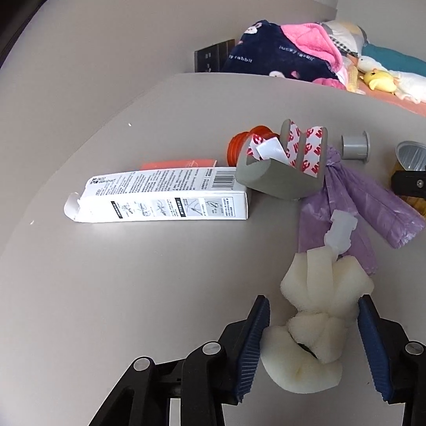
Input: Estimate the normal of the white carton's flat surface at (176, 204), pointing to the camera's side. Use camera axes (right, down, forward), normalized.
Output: x=-0.18, y=0.67, z=-0.72
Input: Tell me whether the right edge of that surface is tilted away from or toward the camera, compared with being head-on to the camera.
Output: toward
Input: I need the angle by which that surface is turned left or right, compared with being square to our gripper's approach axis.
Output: 8° right
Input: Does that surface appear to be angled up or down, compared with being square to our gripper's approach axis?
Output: down
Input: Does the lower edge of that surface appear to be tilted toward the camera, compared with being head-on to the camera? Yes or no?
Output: no
